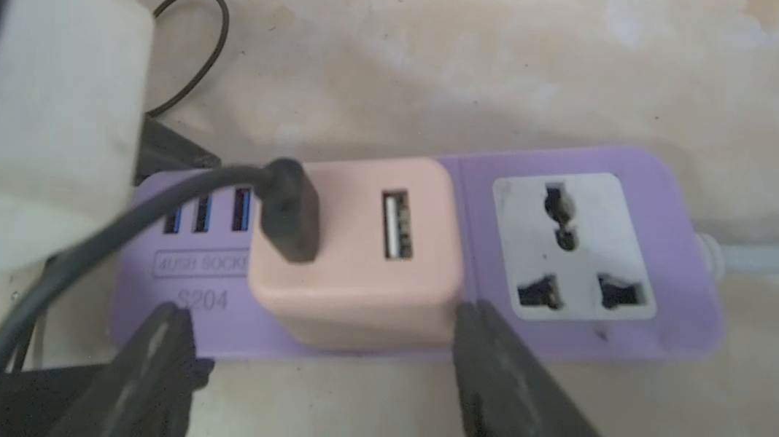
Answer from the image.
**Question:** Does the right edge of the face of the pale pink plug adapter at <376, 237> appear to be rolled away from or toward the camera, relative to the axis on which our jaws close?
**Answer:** toward

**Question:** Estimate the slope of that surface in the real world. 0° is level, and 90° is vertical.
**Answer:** 5°

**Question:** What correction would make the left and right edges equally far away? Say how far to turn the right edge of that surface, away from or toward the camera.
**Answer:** turn it 6° away from the camera

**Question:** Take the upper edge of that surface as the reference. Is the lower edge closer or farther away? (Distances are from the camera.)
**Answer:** closer

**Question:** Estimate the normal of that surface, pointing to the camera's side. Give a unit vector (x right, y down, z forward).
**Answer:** [-0.07, -0.28, -0.96]

